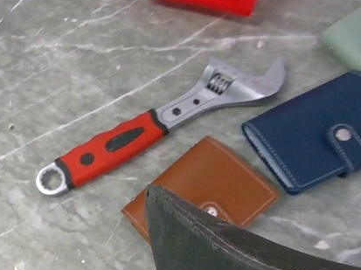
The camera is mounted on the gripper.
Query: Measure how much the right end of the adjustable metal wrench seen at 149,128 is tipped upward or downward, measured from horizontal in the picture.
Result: up by 29 degrees
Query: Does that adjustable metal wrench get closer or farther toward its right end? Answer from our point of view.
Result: farther
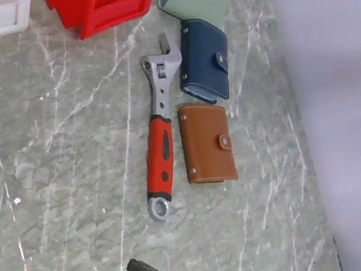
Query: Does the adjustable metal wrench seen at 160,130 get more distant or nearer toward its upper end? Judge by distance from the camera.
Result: more distant
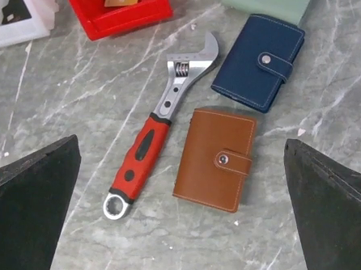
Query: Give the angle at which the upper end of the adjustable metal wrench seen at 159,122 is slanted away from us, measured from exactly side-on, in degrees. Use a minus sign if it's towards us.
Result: 4
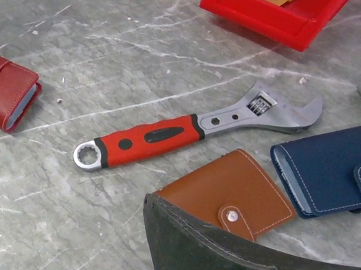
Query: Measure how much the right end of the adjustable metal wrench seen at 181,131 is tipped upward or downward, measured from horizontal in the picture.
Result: up by 16 degrees
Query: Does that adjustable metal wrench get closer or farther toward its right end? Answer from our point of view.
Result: farther
